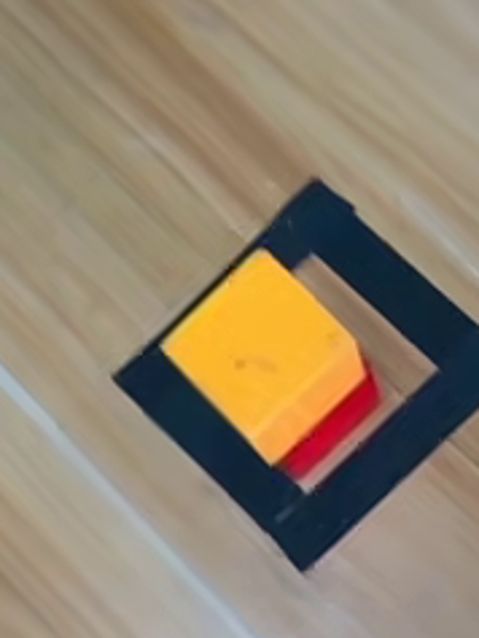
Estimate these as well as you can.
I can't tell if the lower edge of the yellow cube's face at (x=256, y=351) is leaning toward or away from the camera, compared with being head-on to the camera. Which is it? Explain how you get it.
Normal (right, down, forward): x=-0.20, y=-0.38, z=-0.90
Result: Toward the camera
